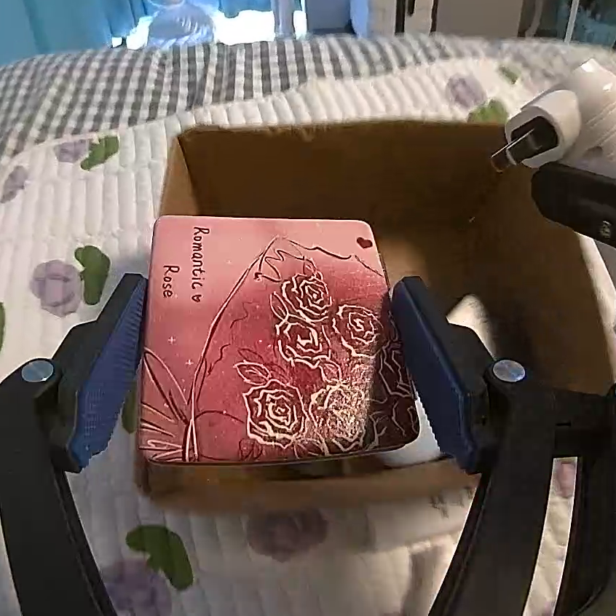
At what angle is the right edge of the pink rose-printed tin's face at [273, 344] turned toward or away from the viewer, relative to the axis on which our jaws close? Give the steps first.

Normal (right, down, forward): x=0.21, y=-0.43, z=-0.88
Line between the fingertips: x=1.00, y=-0.01, z=0.09
Result: Away by 7°.

